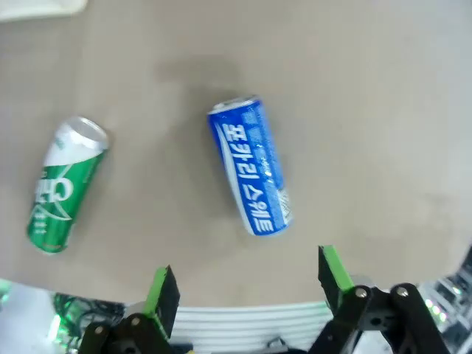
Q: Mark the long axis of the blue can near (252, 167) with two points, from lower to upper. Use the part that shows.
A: (268, 235) and (235, 98)
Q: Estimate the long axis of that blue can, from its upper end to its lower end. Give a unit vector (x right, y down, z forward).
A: [0.25, 0.91, 0.34]
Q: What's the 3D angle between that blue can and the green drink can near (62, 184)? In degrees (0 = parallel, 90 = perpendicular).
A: 45°
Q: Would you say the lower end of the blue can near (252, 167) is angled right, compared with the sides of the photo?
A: yes
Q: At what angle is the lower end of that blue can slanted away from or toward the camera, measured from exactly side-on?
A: away from the camera by 20°
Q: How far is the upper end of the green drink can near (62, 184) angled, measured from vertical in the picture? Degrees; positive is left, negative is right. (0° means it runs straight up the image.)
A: -17
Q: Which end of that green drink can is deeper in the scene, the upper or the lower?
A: the lower end
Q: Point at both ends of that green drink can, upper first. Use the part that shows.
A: (86, 118) and (45, 252)
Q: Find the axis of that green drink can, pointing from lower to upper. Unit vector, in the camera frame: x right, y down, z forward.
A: [0.50, -0.85, -0.17]
